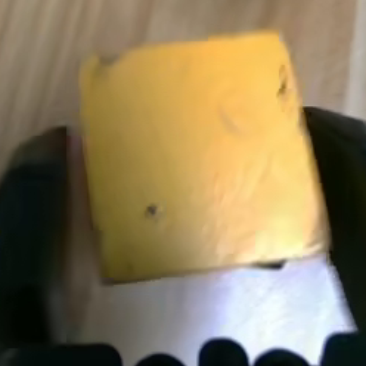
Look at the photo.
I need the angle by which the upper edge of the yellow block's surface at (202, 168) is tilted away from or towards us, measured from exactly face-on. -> 7 degrees away.
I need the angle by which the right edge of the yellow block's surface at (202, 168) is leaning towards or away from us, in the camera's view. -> 7 degrees away.
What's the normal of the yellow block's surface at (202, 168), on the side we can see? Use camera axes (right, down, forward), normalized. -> (0.09, -0.09, -0.99)
